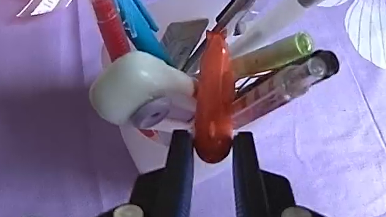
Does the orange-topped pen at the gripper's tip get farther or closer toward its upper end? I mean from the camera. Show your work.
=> Ends: upper (x=216, y=31); lower (x=213, y=163)
Axis, lower to upper (right, down, forward): (0.06, -0.82, 0.57)
Result: farther
